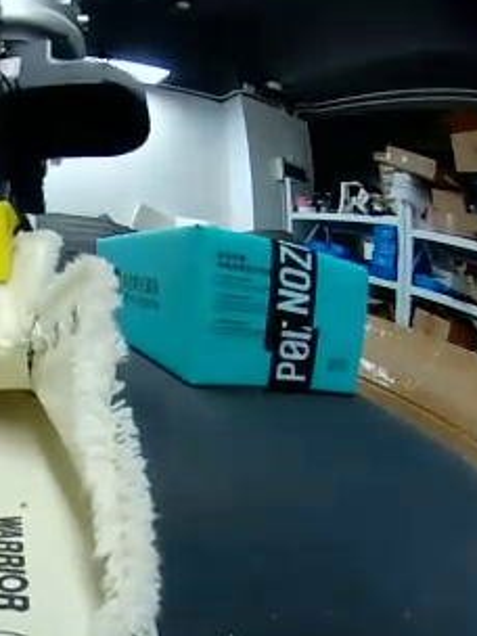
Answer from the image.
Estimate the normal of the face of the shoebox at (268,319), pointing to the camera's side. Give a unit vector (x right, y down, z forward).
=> [0.52, 0.16, -0.84]
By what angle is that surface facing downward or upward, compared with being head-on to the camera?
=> 12 deg downward
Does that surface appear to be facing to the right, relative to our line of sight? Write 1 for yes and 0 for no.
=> 1
